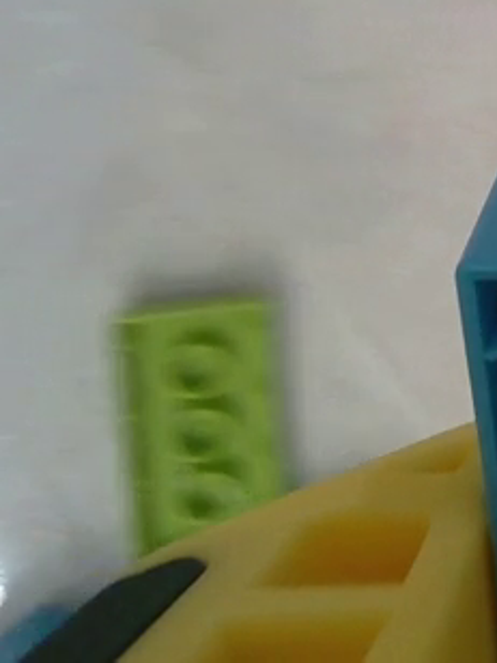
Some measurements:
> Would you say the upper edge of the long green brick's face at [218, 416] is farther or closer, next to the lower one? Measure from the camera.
Closer
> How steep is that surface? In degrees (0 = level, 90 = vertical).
0°
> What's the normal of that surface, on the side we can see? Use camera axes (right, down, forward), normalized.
x=0.00, y=0.30, z=-0.96
